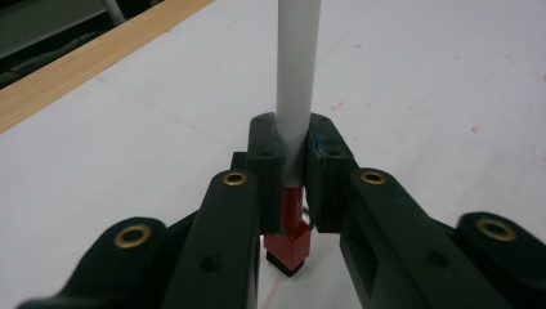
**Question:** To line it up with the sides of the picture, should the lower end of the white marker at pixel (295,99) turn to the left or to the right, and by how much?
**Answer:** turn it right by 2 degrees

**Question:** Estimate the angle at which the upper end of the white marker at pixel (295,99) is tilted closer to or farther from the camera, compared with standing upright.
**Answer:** farther by 23 degrees

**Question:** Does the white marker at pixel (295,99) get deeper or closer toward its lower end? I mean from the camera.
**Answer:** deeper

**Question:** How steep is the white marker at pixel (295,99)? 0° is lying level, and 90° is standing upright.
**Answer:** 67 degrees

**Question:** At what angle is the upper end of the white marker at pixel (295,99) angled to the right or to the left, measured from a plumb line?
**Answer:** right by 2 degrees

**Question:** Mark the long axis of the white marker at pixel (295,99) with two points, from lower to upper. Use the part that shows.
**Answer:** (292,187) and (297,0)

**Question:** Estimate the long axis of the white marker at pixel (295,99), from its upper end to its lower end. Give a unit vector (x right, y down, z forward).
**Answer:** [0.01, 0.87, 0.49]

